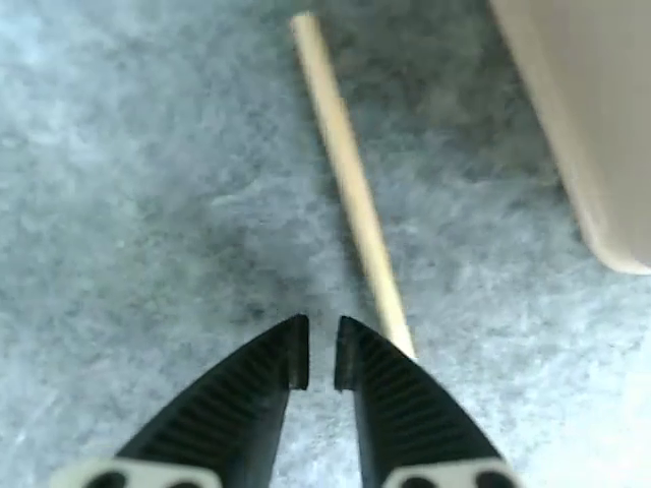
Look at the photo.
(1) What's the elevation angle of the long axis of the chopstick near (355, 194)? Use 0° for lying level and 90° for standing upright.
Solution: 2 deg.
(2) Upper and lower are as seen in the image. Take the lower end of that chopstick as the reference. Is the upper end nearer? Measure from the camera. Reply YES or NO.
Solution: YES
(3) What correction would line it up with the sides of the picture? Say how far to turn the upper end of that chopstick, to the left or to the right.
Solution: Turn it right by 17 deg.
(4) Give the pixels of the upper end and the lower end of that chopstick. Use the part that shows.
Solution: (301, 12) and (405, 362)
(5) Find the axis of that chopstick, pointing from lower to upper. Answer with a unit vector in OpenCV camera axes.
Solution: x=-0.30, y=-0.90, z=-0.31
